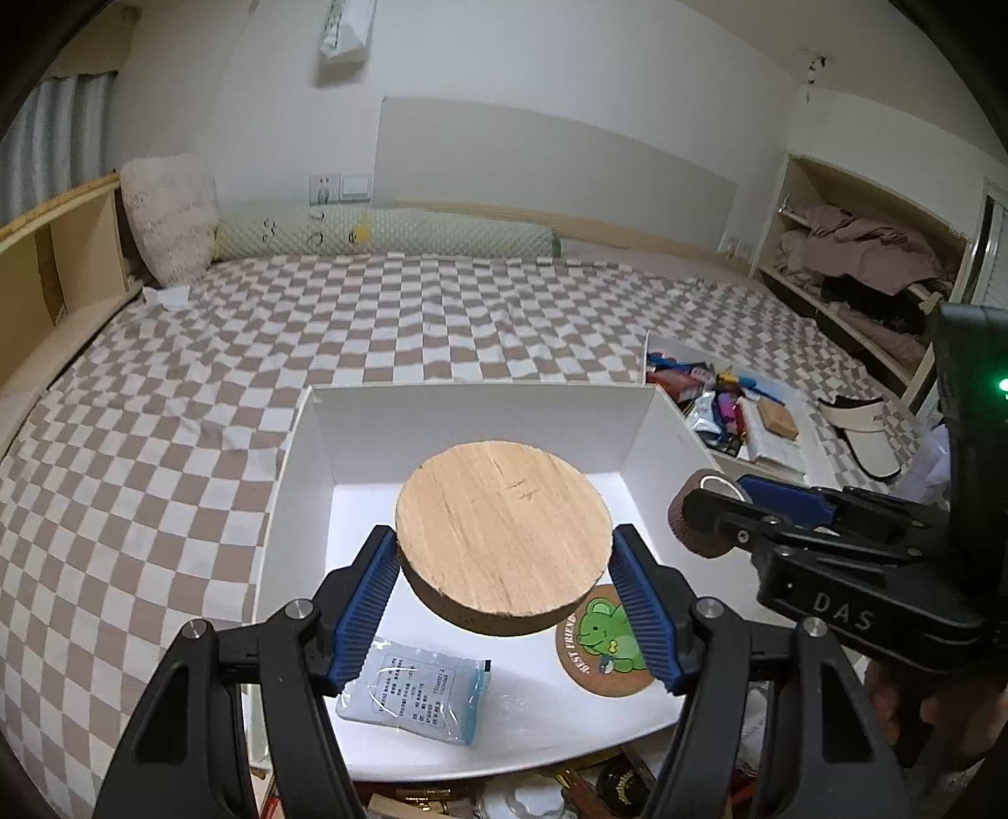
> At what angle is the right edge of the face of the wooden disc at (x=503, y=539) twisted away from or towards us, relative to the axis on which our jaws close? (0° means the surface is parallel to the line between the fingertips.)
away from us by 6°
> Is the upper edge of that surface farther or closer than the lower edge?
farther
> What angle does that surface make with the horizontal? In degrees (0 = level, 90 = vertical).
2°
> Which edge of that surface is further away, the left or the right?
the right edge
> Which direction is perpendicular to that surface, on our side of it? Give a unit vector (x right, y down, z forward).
[0.12, -0.79, -0.61]
